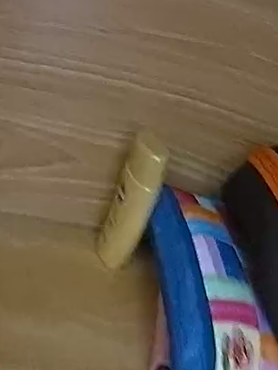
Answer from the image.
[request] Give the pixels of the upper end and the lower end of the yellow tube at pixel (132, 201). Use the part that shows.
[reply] (153, 134) and (106, 267)
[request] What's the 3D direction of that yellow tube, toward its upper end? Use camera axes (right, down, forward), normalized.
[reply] (0.31, -0.84, -0.45)
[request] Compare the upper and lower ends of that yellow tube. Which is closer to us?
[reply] upper
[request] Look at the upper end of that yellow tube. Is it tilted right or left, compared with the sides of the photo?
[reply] right
